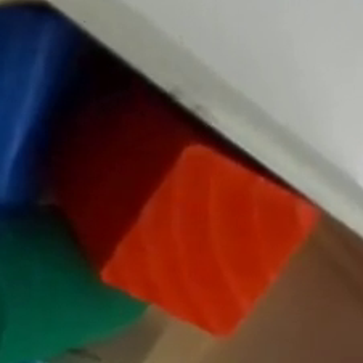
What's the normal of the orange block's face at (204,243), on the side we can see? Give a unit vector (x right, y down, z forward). x=0.18, y=0.41, z=-0.89
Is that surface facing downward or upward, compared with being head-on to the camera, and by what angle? Downward by 28 degrees
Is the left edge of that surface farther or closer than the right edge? Closer
